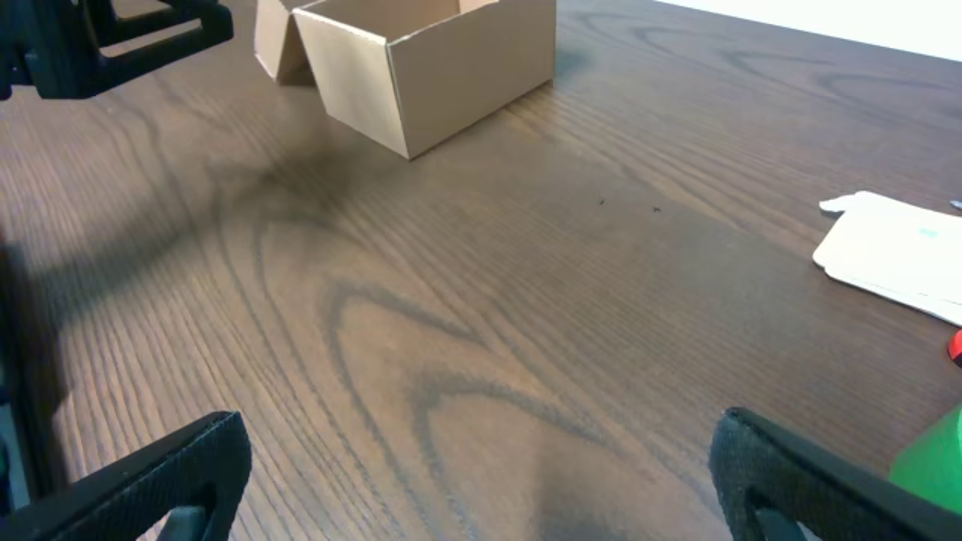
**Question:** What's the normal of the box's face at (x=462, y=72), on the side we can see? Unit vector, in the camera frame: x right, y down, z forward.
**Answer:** (0.70, 0.51, -0.49)

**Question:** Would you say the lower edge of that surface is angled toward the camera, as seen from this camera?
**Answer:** No

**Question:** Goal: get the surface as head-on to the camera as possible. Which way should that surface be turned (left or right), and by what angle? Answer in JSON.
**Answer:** {"turn": "left", "degrees": 45}

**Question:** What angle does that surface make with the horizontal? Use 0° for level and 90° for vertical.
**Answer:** 87°

